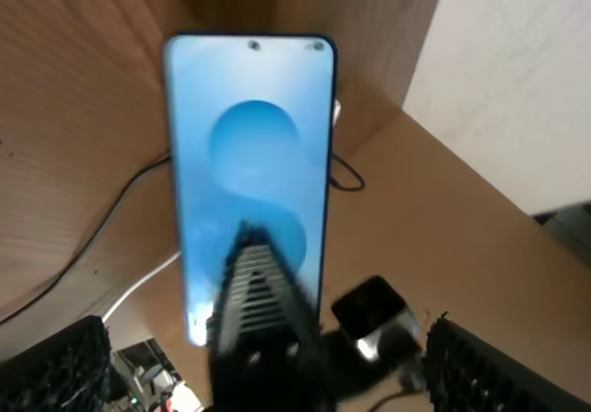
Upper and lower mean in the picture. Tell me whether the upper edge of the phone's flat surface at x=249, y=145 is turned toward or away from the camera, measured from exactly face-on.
toward

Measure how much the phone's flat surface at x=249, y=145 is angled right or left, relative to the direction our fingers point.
right by 11°

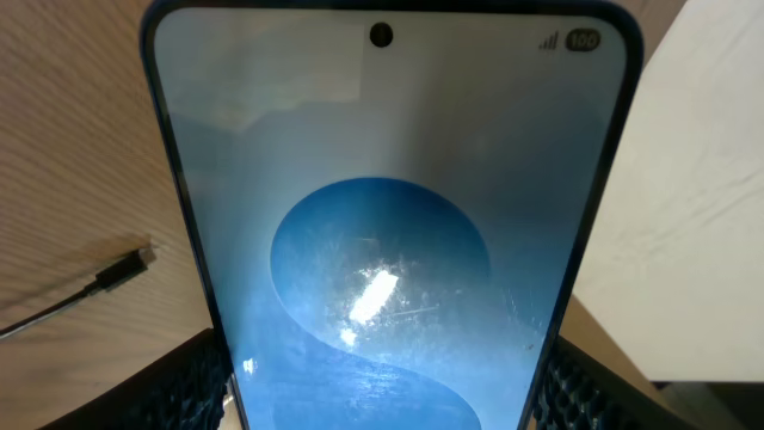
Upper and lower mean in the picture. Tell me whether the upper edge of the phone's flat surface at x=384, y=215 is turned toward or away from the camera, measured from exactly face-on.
toward

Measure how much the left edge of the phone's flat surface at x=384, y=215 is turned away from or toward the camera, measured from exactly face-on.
away by 4°

